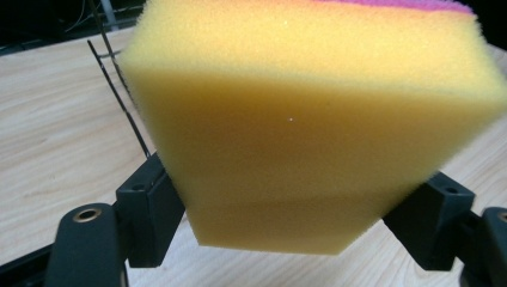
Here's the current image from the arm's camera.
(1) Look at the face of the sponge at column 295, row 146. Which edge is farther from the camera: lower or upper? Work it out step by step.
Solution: Normal (right, down, forward): x=-0.07, y=0.80, z=-0.60
Result: Lower
